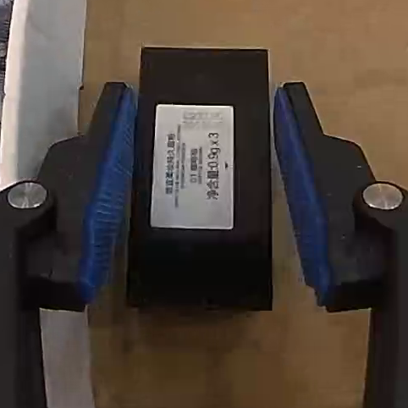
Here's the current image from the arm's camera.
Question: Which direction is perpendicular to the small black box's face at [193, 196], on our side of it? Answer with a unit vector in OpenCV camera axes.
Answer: [-0.02, -0.11, -0.99]

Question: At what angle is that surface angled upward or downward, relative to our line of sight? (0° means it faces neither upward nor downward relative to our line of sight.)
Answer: 7° up

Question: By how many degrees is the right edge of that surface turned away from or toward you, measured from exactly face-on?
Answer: 2° toward

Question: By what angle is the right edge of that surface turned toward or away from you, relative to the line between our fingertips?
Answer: 2° toward

